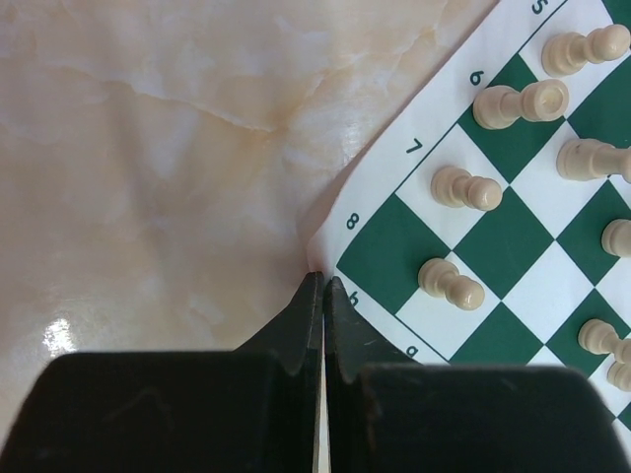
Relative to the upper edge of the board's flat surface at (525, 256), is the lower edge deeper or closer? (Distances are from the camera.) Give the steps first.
Normal (right, down, forward): x=0.21, y=0.21, z=-0.95
Result: deeper
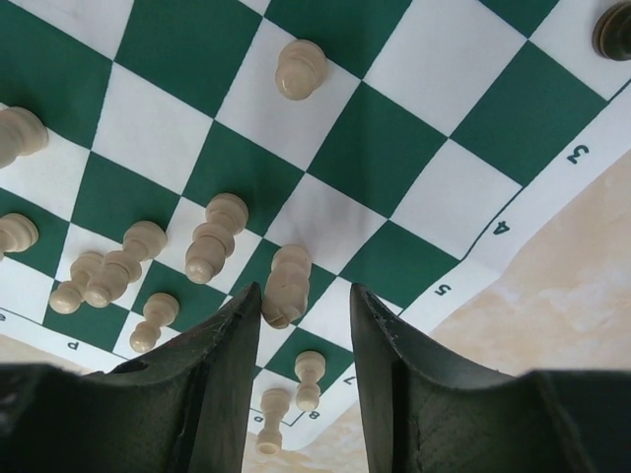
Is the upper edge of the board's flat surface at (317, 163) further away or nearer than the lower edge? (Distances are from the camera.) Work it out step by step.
Normal (right, down, forward): x=-0.05, y=0.52, z=-0.85
Result: nearer
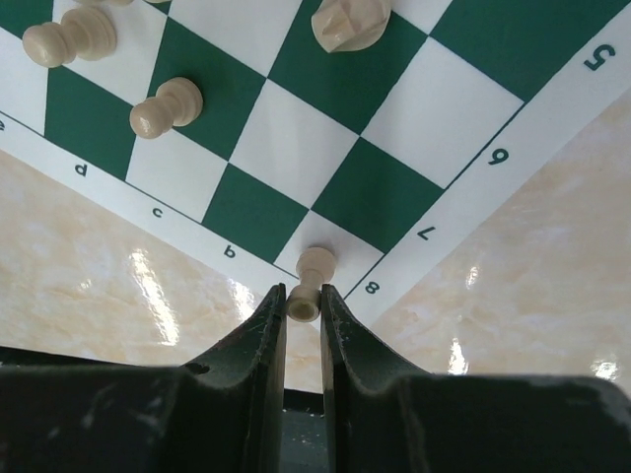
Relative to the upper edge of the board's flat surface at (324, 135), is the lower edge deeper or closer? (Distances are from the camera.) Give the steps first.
Normal (right, down, forward): x=-0.21, y=0.58, z=-0.79
Result: deeper
